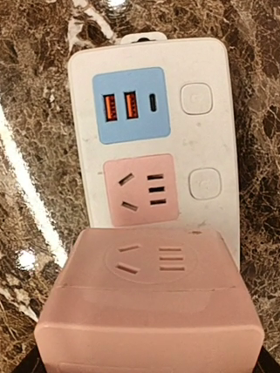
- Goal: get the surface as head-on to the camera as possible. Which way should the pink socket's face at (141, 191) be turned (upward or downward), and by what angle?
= Turn it 13 degrees upward
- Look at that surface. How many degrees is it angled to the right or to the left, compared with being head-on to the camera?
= 1 degree to the right
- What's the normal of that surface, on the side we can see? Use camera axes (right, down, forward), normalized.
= x=0.01, y=0.22, z=-0.98
